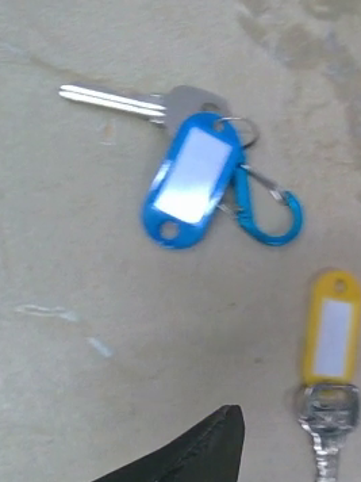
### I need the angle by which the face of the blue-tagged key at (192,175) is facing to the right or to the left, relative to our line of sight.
3° left

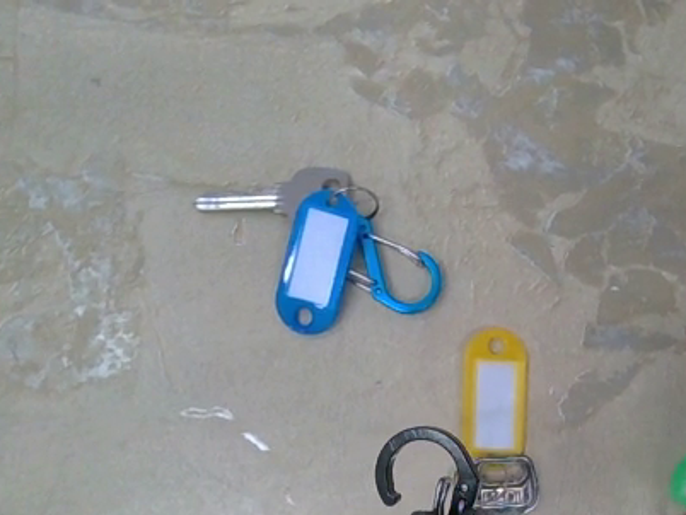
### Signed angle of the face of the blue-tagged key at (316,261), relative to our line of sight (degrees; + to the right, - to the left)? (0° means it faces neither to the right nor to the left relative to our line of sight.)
-19

